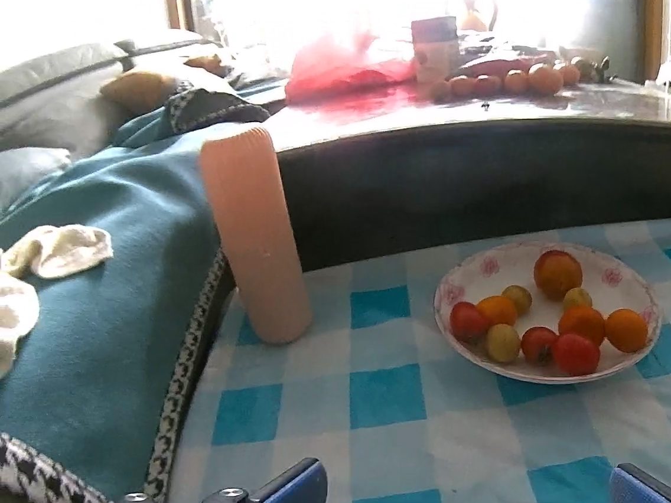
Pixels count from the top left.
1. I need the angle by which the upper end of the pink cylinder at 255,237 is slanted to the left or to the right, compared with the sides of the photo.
17 deg to the left
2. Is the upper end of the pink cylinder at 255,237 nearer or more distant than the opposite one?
Nearer
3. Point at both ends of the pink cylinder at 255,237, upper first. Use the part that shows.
228,132 and 290,341
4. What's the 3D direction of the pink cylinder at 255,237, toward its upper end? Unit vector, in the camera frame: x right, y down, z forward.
(-0.21, -0.87, -0.45)
